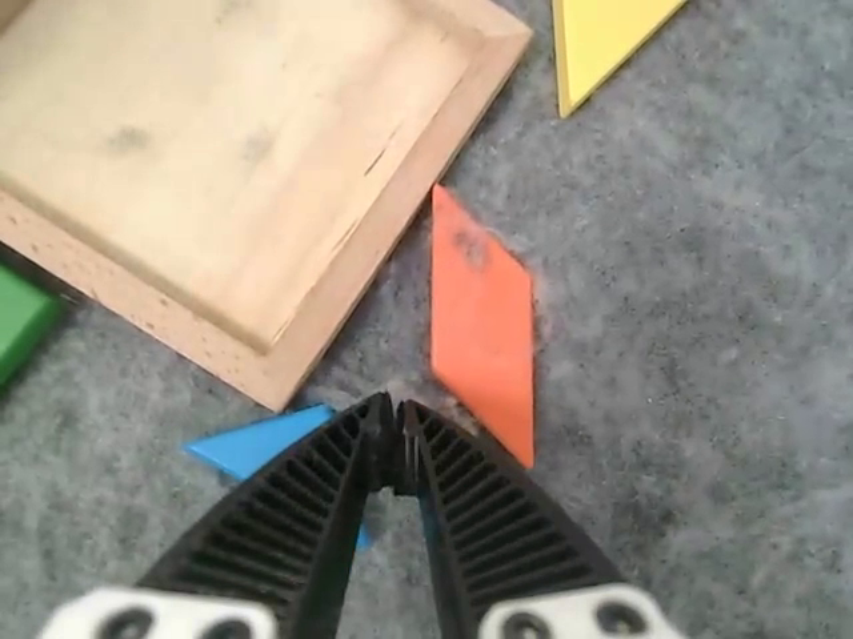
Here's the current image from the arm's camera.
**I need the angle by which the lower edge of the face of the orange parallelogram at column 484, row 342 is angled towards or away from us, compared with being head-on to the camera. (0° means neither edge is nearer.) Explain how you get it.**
Normal (right, down, forward): (-0.01, -0.06, -1.00)
Result: 1 degree towards us

